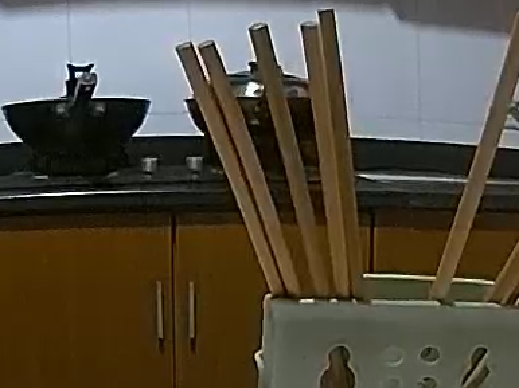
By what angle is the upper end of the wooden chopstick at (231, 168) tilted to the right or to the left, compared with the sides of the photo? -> left by 21°
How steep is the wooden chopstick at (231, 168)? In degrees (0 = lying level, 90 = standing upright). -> 59°
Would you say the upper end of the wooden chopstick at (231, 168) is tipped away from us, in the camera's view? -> no
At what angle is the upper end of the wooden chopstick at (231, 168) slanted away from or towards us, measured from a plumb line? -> towards by 25°
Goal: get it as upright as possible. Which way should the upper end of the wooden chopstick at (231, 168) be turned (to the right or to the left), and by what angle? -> turn it right by 21°
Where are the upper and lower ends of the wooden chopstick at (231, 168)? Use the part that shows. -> (181, 43) and (278, 295)
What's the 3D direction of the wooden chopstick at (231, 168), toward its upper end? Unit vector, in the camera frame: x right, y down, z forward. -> (-0.30, -0.84, -0.45)
